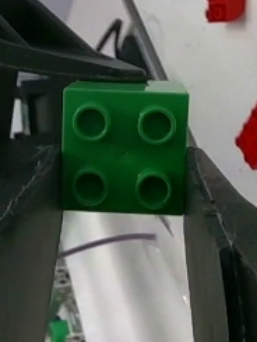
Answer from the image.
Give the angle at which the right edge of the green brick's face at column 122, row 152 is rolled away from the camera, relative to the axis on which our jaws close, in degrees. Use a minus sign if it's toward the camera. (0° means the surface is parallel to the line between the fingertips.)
-2
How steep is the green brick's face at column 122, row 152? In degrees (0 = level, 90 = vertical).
64 degrees
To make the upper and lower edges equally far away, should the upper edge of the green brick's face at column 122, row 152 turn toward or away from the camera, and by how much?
turn it 10 degrees away from the camera
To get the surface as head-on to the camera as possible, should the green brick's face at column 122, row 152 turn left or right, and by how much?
turn it 5 degrees right
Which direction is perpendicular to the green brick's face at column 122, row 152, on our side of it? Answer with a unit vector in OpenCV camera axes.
[-0.07, 0.20, -0.98]
